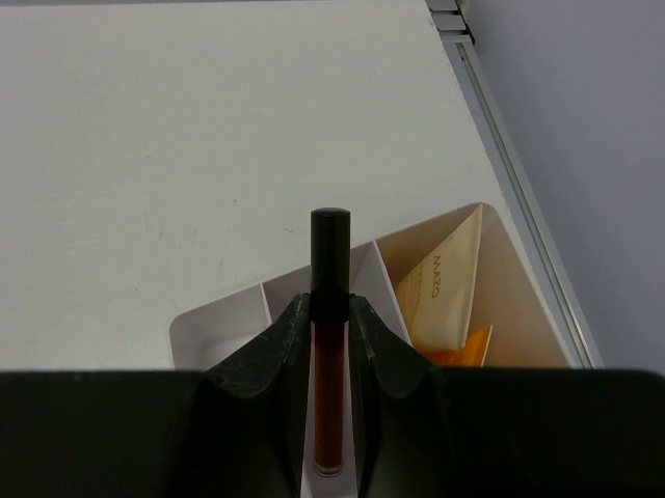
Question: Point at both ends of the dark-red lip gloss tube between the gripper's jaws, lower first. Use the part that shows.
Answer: column 326, row 476 and column 333, row 208

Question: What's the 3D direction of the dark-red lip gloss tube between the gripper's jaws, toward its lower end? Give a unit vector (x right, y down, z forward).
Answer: (-0.03, 0.99, 0.11)

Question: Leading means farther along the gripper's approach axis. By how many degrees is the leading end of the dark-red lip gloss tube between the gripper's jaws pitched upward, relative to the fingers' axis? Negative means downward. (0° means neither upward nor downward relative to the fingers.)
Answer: 47

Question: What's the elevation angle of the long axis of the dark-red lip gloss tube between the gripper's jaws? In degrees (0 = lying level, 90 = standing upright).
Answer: 29°.

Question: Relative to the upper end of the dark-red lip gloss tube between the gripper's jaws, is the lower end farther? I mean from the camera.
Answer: Yes.

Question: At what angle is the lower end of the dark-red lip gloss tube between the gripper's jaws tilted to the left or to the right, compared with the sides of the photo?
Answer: Left by 1°.

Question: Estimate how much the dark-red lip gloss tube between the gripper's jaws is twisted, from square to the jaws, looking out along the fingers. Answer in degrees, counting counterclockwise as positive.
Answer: -3

